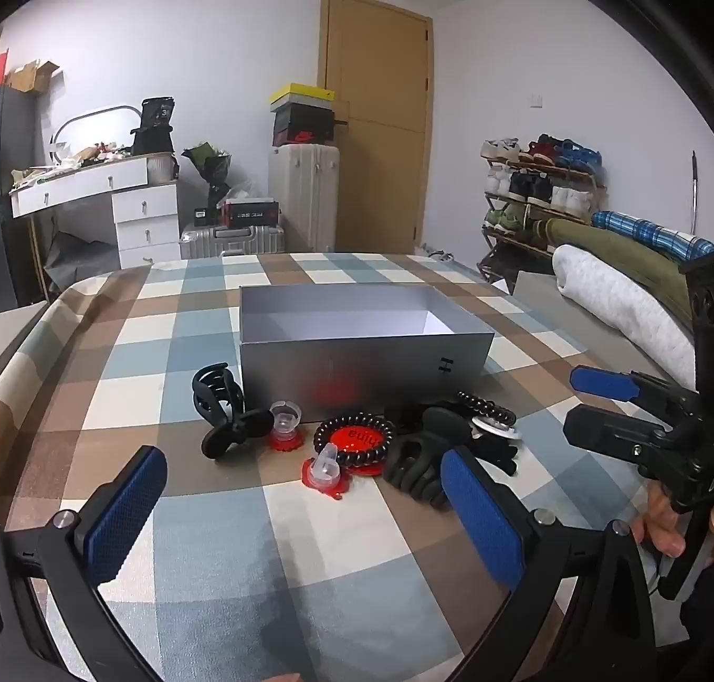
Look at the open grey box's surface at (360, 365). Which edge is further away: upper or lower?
Lower
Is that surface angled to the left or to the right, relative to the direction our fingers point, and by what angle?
Right by 10 deg
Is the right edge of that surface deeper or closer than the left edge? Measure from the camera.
Deeper
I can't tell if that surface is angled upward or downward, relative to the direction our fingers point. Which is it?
Down
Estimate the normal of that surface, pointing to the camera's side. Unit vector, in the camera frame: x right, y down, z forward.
[0.32, 0.47, -0.82]
